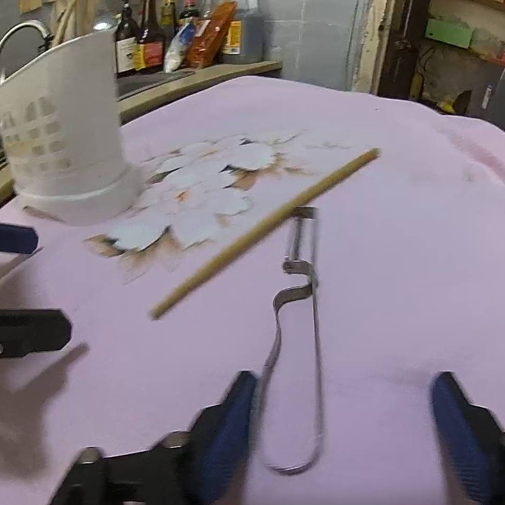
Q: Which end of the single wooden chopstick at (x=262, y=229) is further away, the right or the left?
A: Right.
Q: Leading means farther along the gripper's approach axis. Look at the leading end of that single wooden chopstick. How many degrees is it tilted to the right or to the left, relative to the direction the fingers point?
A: 34 degrees right.
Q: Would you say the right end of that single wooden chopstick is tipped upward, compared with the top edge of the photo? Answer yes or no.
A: Yes.
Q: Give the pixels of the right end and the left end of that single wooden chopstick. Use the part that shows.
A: (x=380, y=150) and (x=152, y=319)
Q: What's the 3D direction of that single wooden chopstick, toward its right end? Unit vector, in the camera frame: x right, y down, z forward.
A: [0.67, -0.53, 0.52]
